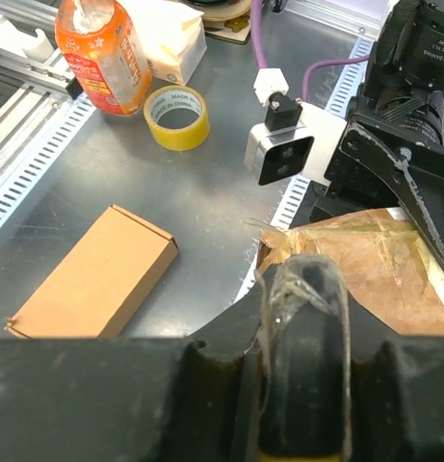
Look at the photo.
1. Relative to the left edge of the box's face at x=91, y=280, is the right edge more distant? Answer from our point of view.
No
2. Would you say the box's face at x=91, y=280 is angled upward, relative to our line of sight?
Yes
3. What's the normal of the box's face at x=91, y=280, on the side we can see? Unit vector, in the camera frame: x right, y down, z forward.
(-0.09, -0.36, -0.93)
